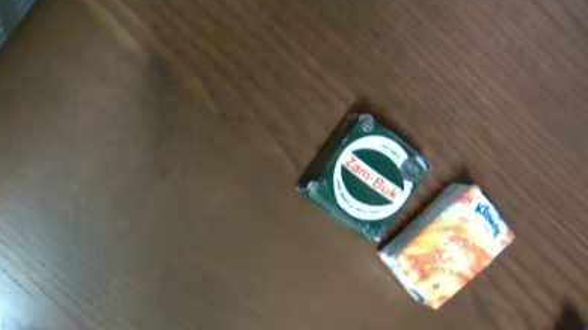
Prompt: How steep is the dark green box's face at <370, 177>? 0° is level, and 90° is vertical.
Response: 2°

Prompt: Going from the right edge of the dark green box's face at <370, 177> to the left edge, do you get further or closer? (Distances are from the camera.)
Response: closer

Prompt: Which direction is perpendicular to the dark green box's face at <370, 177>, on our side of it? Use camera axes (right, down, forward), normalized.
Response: (0.36, -0.03, -0.93)

